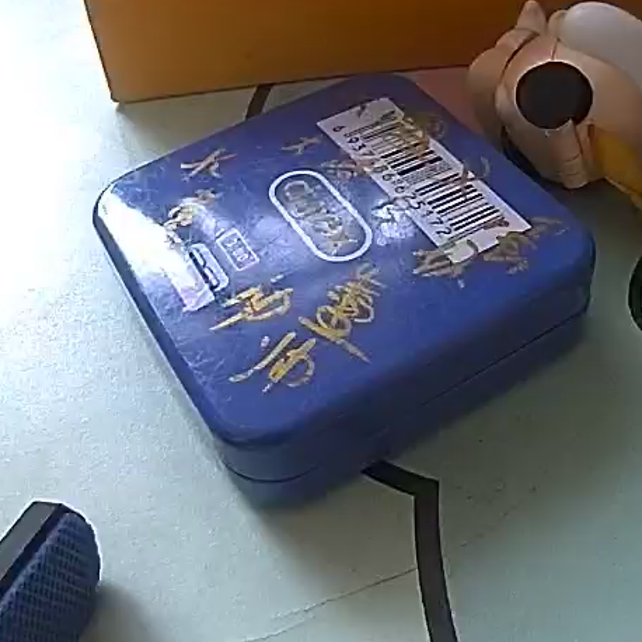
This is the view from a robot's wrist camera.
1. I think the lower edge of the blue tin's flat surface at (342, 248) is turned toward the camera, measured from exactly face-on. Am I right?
Yes
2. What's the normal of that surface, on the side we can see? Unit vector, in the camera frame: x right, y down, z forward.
(-0.09, -0.62, -0.78)
